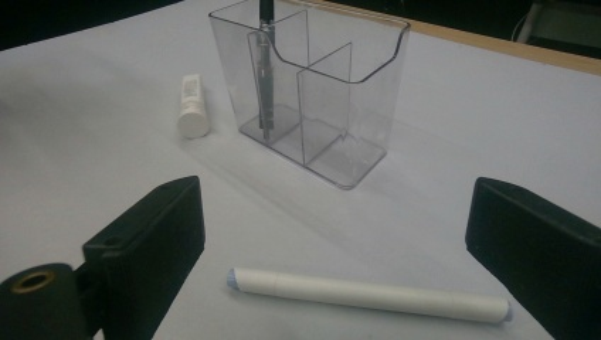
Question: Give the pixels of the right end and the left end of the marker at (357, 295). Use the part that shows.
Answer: (510, 313) and (227, 278)

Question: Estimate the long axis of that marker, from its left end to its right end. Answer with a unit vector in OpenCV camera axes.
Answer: [0.99, 0.07, -0.14]

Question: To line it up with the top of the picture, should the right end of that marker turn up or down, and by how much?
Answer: turn it 7° up

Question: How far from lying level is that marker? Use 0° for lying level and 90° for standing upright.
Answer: 0°

